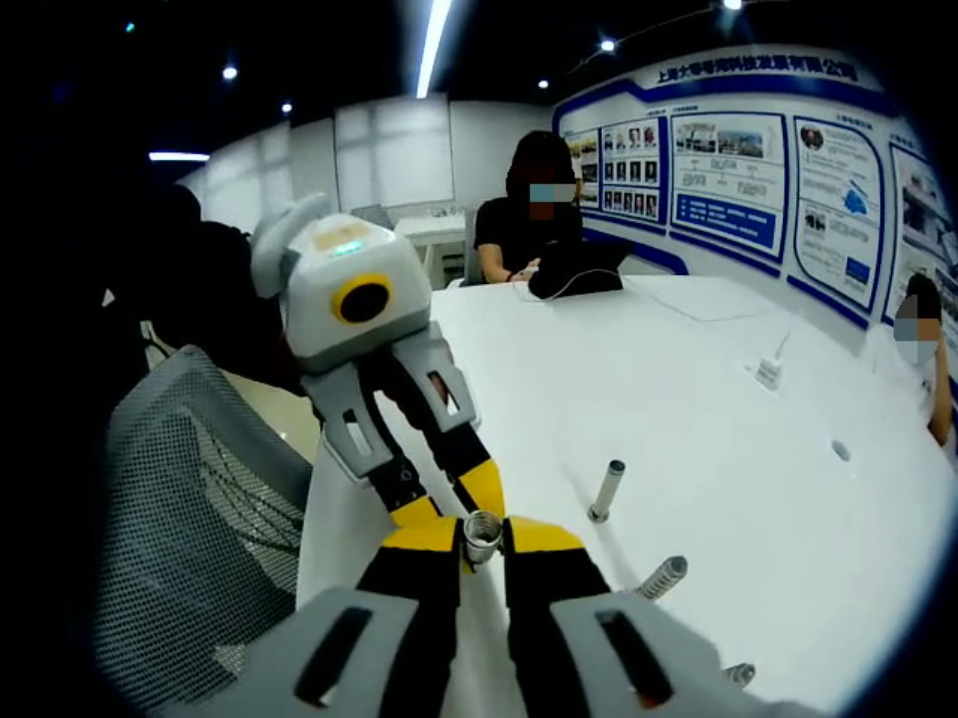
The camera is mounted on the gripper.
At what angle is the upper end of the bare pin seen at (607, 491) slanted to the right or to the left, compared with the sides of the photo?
To the right by 22°
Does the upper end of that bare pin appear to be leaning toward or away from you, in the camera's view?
Toward me
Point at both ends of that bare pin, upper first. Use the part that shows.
(619, 460) and (594, 522)
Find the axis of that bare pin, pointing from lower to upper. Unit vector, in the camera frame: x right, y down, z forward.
(-0.05, -0.87, -0.50)
